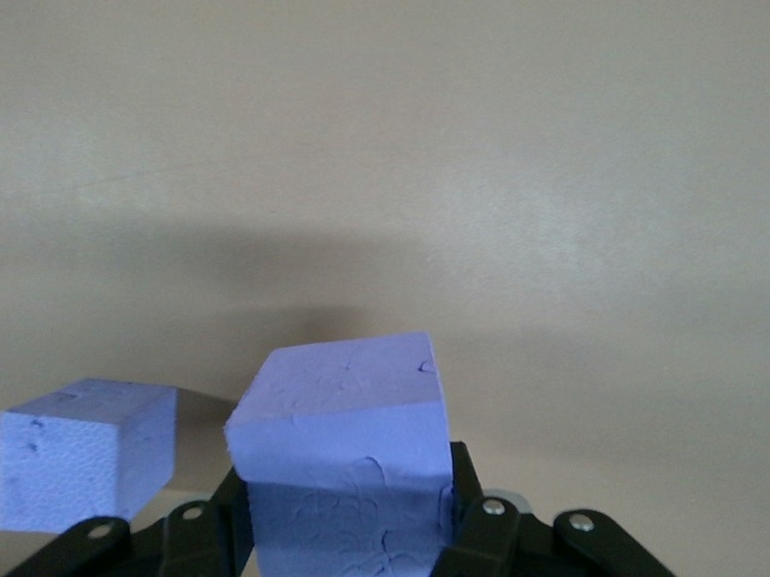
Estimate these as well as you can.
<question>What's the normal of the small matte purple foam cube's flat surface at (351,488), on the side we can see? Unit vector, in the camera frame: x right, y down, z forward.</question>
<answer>(-0.02, 0.17, -0.99)</answer>
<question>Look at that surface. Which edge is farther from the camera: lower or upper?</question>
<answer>lower</answer>
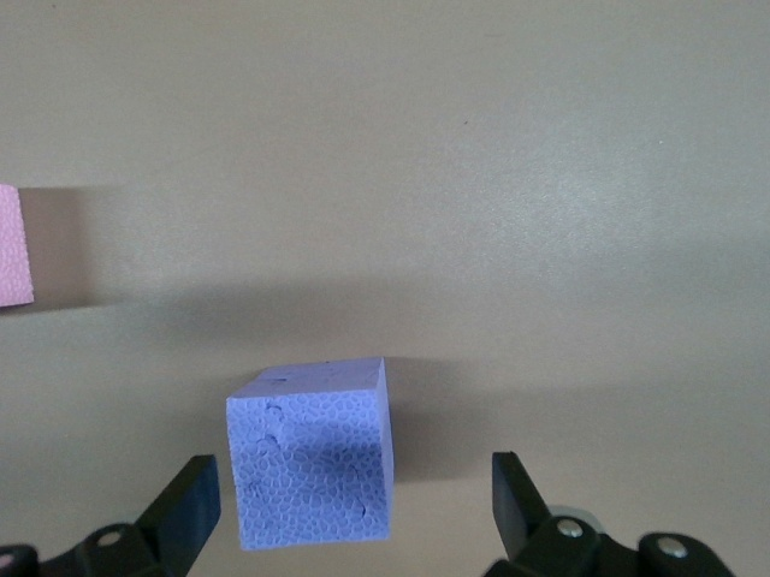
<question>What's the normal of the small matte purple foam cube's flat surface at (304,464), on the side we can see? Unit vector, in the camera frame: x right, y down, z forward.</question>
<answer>(-0.05, 0.05, -1.00)</answer>
